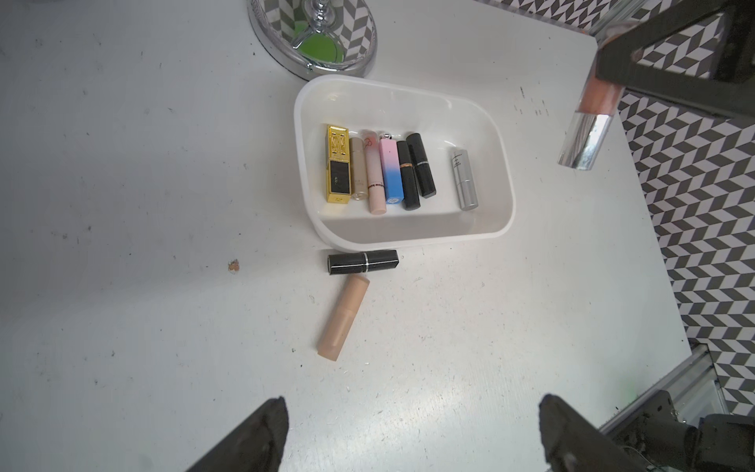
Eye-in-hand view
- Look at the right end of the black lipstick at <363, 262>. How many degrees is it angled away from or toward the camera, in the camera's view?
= 13° away from the camera
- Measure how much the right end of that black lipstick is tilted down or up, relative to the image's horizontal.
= 8° up
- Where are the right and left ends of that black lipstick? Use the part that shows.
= <398, 257> and <327, 267>
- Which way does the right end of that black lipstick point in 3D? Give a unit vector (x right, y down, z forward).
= [0.96, -0.10, 0.28]
